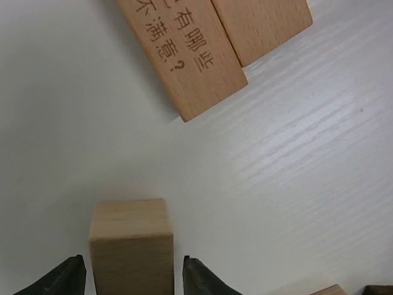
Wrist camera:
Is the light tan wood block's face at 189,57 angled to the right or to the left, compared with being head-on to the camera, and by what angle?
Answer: to the right by 8°
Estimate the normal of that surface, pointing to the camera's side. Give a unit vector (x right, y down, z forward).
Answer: [0.16, 0.28, -0.95]
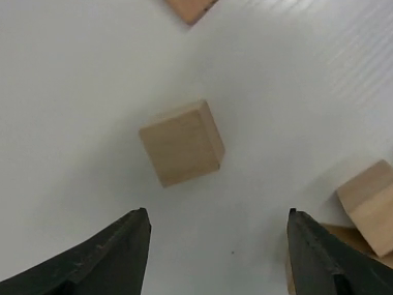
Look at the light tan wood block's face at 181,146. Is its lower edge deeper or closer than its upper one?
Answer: deeper
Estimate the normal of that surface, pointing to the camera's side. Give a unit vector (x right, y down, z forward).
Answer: [-0.16, 0.25, -0.95]
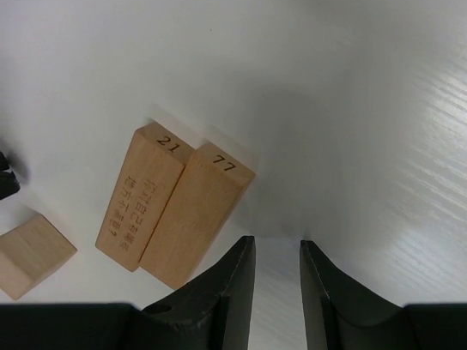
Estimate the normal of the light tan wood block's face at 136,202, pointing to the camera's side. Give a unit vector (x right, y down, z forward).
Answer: [-0.40, 0.37, -0.84]
